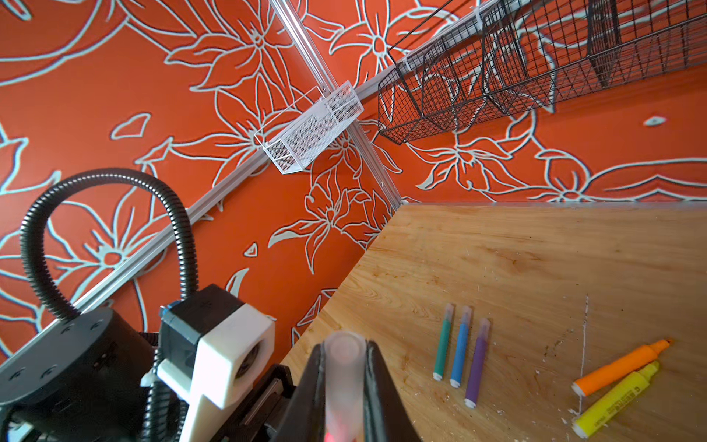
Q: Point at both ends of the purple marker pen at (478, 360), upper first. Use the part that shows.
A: (486, 318) and (469, 407)
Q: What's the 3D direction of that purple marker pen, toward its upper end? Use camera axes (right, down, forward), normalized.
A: [0.49, -0.67, 0.56]
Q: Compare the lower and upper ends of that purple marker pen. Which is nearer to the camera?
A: Lower.
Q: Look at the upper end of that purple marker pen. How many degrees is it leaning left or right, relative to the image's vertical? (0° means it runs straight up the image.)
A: Right by 11°.
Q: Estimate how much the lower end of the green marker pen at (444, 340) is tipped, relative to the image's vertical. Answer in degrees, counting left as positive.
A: 10
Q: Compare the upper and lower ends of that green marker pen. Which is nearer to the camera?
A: Lower.
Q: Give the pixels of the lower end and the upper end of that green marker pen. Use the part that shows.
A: (437, 380) and (450, 304)
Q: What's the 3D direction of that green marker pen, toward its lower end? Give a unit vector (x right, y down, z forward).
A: [-0.41, 0.66, -0.63]
